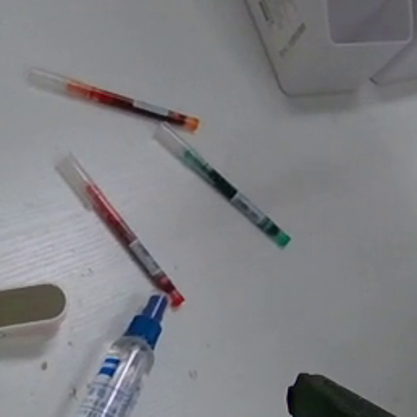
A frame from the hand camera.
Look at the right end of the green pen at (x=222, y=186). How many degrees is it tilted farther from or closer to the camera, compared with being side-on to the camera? 2° closer.
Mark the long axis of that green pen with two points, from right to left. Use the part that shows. (x=287, y=244) and (x=157, y=128)
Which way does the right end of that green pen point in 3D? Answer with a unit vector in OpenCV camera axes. [0.75, 0.67, -0.02]
